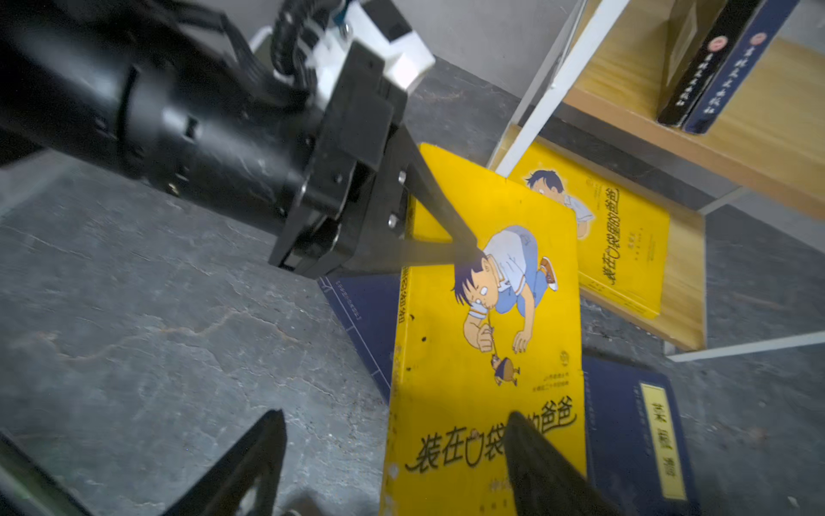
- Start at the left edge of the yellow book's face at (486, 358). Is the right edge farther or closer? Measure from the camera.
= Farther
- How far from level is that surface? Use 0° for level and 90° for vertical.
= 22 deg
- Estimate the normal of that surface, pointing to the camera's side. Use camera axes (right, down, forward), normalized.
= x=0.46, y=-0.21, z=-0.86
